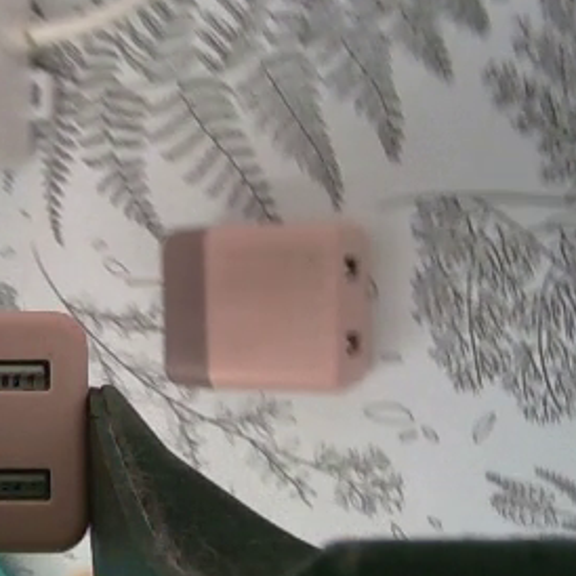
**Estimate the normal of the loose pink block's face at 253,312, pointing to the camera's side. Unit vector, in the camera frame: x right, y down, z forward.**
(-0.31, 0.05, -0.95)

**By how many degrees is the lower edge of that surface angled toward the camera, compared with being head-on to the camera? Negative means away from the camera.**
-4

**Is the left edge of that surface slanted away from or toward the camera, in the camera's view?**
Away.

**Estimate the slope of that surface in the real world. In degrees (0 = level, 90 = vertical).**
3°.

